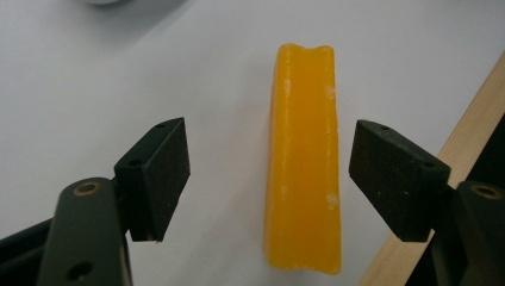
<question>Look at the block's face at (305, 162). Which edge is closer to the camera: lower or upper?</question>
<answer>the lower edge</answer>
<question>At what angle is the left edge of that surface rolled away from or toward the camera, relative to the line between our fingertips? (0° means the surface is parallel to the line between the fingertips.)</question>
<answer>0 degrees</answer>
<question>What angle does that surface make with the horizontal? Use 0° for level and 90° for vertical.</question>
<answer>2 degrees</answer>
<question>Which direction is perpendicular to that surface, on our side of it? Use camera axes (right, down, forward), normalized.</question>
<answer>x=0.00, y=-0.31, z=-0.95</answer>
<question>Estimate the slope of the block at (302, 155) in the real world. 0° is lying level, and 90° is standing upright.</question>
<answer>1 degree</answer>
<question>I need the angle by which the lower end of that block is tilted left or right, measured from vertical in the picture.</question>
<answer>1 degree left</answer>
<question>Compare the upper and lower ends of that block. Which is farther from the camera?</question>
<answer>the upper end</answer>
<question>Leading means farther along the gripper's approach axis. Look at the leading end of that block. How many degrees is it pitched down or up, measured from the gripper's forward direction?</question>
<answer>55 degrees up</answer>
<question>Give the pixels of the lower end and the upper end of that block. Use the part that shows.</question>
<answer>(300, 271) and (304, 42)</answer>
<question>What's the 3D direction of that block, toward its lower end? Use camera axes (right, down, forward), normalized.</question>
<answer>x=-0.08, y=0.95, z=-0.31</answer>
